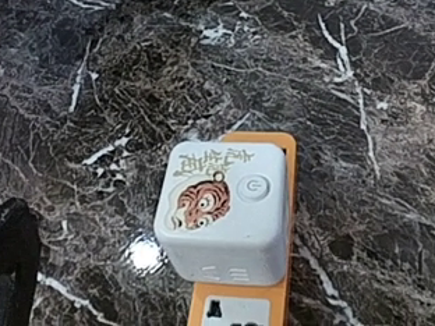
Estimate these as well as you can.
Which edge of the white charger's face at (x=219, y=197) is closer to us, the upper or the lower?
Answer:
the lower edge
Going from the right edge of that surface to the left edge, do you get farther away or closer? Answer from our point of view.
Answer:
farther away
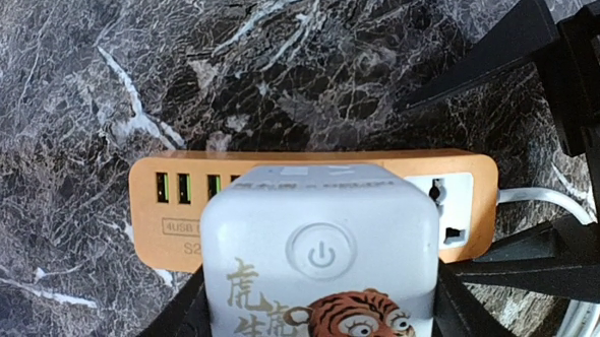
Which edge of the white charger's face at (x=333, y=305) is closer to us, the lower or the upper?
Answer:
the upper edge
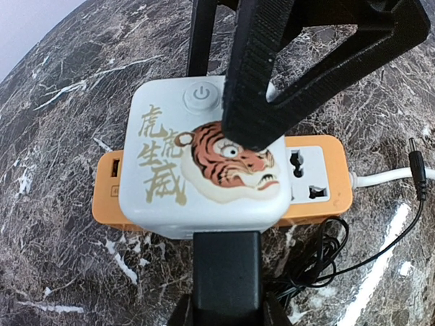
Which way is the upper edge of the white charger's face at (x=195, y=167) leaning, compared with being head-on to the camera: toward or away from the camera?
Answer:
away from the camera
